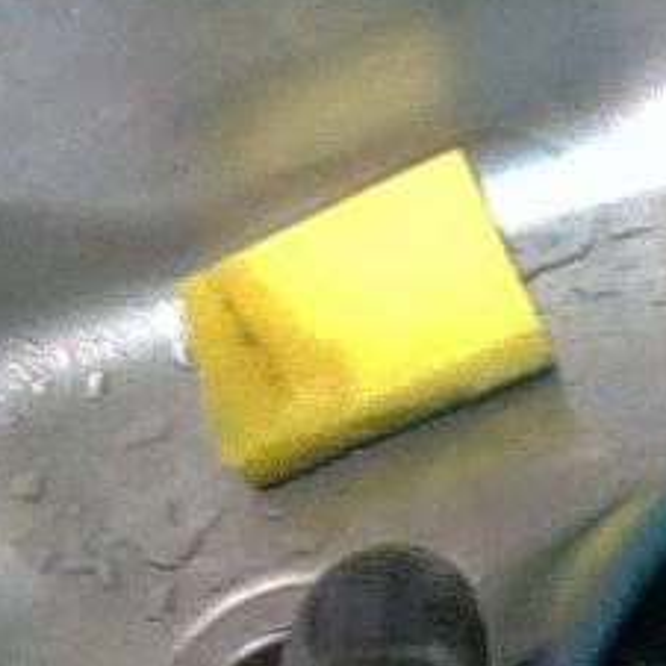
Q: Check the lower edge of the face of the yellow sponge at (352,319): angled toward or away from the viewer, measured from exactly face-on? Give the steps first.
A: Normal (right, down, forward): [-0.31, -0.43, -0.85]
Result: Toward.
